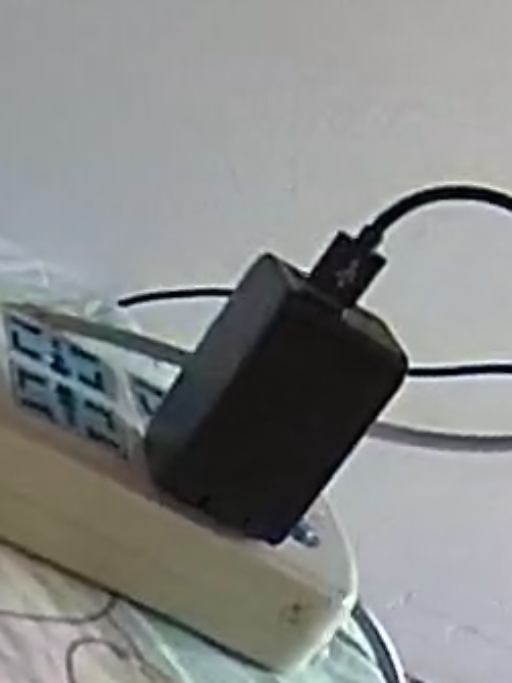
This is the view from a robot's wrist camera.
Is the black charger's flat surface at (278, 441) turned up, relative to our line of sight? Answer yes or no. no
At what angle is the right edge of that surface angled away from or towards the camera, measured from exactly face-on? 8 degrees away from the camera
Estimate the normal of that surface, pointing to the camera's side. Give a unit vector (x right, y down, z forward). [0.12, 0.35, -0.93]
